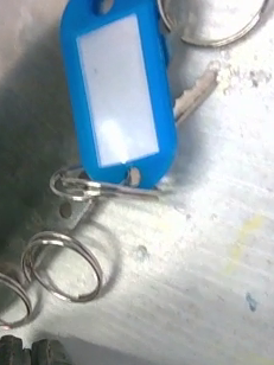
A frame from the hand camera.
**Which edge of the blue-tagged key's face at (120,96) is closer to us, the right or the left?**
The right edge.

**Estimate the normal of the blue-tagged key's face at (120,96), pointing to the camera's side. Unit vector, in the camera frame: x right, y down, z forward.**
(-0.31, -0.04, -0.95)

